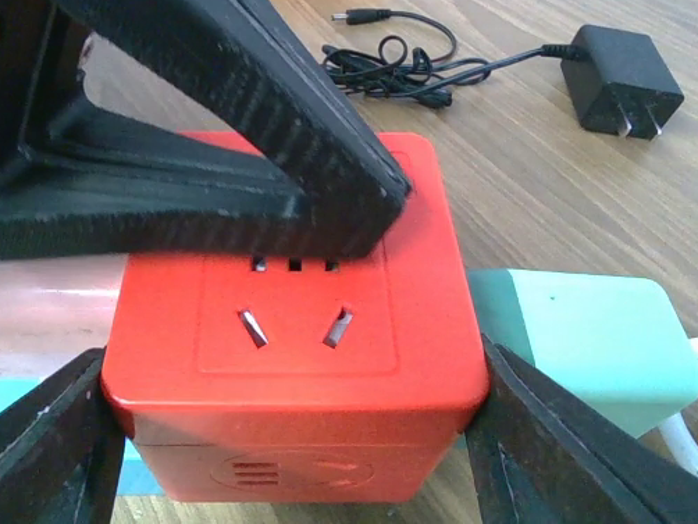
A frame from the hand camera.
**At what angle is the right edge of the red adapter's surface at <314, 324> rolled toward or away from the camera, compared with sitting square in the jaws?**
2 deg away from the camera.

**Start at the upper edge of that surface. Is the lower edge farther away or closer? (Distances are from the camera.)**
Closer.

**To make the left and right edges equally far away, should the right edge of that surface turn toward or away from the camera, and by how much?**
Turn it 4 deg toward the camera.

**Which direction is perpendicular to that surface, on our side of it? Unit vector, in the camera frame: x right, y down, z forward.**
[0.11, -0.54, -0.83]

